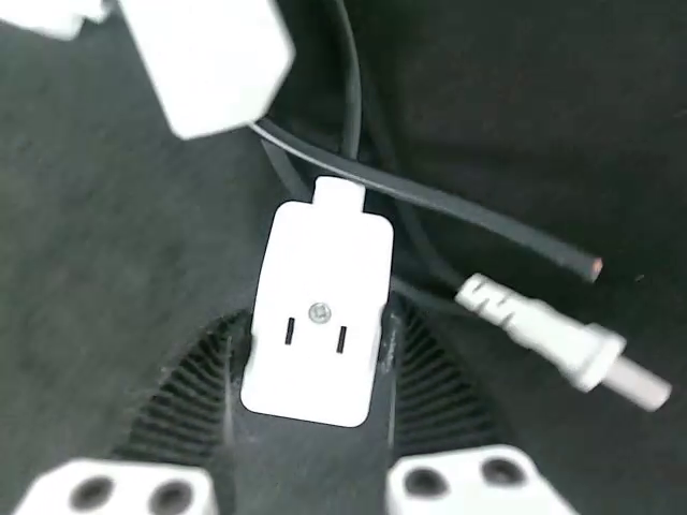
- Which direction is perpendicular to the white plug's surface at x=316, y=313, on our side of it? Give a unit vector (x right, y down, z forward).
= x=-0.01, y=0.07, z=-1.00
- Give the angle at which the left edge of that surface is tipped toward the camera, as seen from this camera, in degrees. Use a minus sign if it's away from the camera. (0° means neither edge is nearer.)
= -4
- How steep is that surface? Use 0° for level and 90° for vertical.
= 16°
